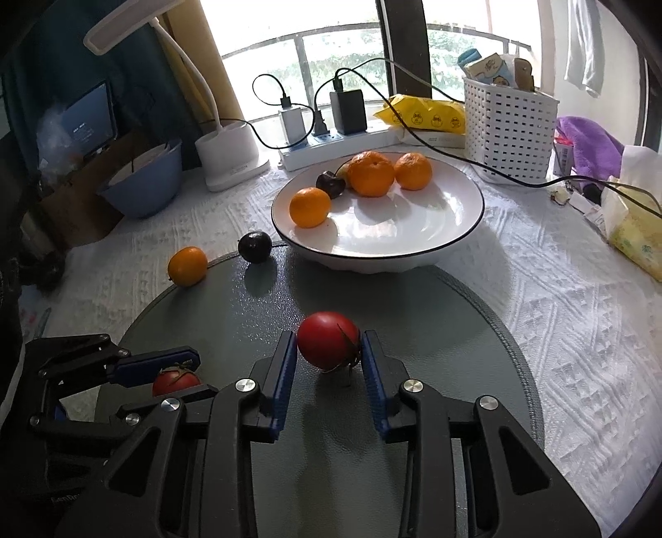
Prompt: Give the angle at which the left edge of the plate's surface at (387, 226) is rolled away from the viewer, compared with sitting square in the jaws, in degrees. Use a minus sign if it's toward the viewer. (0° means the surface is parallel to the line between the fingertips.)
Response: 10

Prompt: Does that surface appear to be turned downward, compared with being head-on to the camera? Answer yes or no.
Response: No.

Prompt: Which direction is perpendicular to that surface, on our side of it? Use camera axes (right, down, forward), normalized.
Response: x=-0.17, y=-0.69, z=-0.71

